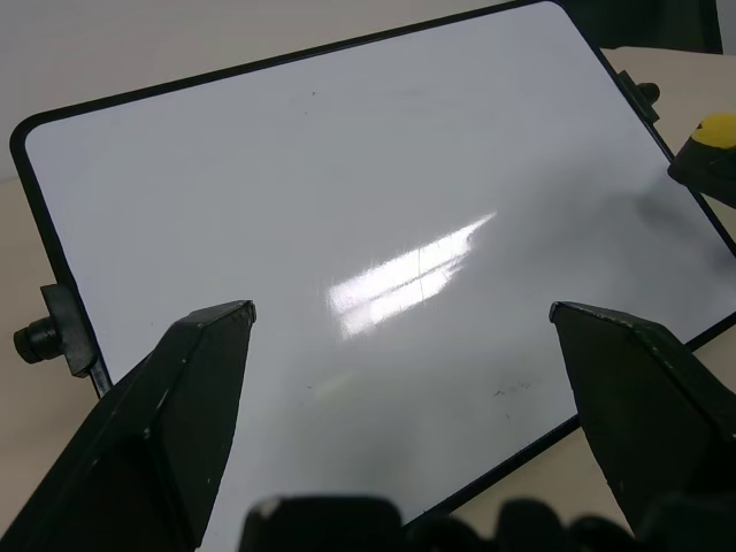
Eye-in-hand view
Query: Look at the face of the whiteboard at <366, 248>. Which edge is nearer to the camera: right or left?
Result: The left edge.
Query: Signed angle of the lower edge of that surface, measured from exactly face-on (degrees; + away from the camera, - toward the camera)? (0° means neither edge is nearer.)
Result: -24
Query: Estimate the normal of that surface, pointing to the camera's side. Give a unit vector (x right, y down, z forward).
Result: (0.21, -0.35, -0.91)
